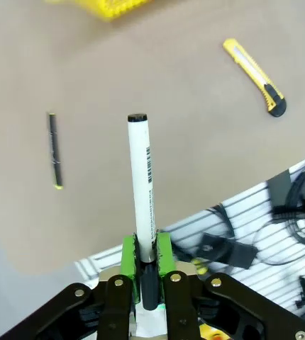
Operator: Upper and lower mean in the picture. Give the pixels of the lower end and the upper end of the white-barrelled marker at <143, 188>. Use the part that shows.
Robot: <148, 262> and <137, 113>
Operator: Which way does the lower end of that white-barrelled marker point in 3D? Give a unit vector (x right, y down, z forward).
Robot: (0.05, 0.93, 0.36)
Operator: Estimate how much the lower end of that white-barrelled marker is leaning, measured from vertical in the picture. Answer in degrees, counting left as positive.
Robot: -4
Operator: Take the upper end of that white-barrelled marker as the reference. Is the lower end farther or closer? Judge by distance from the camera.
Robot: Farther
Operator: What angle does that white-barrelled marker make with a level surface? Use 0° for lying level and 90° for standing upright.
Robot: 10 degrees
